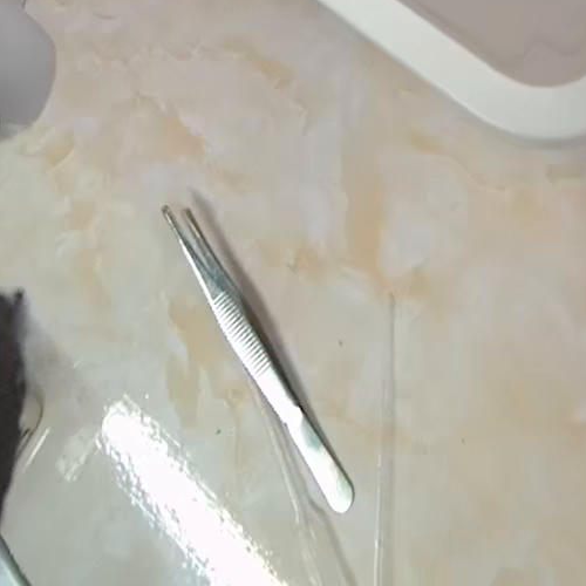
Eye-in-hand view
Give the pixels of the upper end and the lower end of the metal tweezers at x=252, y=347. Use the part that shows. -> x=169, y=202 and x=347, y=510
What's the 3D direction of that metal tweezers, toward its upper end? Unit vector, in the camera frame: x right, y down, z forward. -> [-0.57, -0.76, 0.30]
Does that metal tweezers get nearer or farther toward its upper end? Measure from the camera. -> Farther
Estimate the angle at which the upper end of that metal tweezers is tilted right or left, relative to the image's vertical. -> Left by 30°
